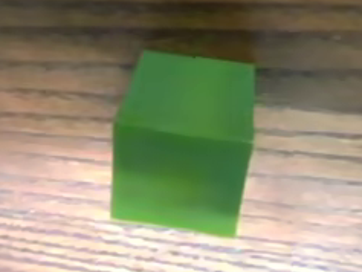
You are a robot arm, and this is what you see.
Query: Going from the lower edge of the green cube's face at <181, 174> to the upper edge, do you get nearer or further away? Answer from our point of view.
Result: nearer
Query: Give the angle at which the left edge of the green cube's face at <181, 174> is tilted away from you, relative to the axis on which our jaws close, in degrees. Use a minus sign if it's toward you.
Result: 5
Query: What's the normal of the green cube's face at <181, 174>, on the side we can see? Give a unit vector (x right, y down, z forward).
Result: [-0.12, 0.56, -0.82]
